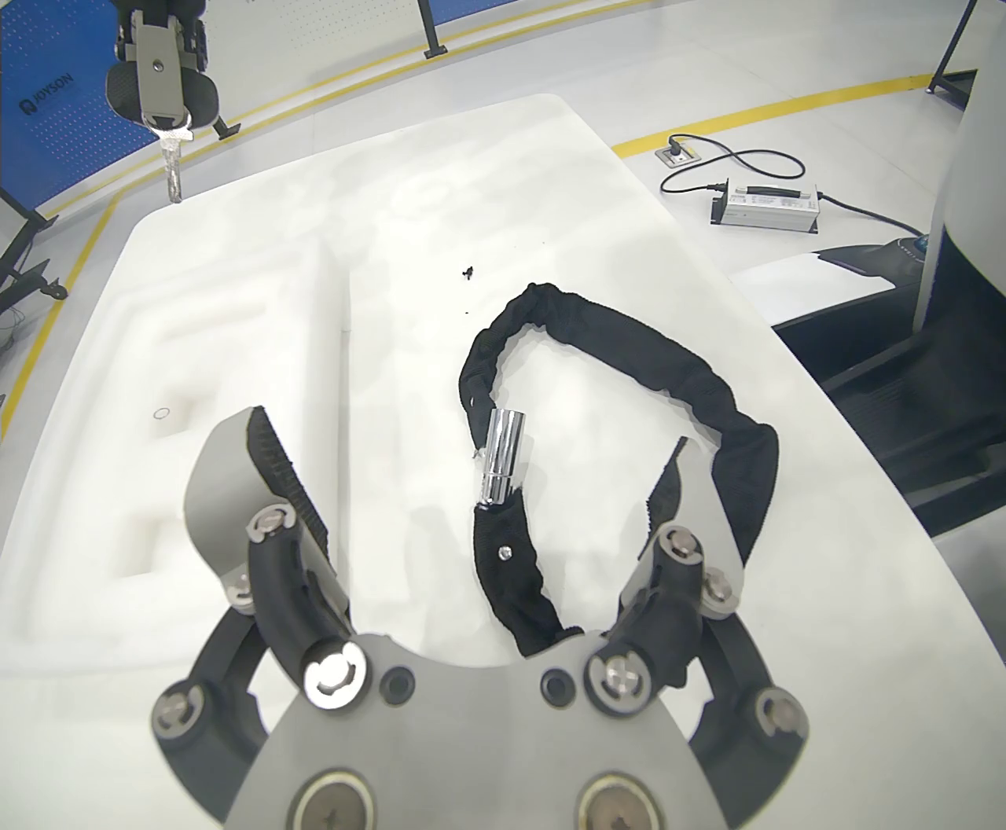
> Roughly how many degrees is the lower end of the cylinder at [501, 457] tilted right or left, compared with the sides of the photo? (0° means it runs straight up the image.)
left by 8 degrees
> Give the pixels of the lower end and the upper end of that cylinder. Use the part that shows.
[494, 506] and [507, 409]
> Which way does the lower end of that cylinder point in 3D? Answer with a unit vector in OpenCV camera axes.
x=-0.13, y=0.99, z=-0.10
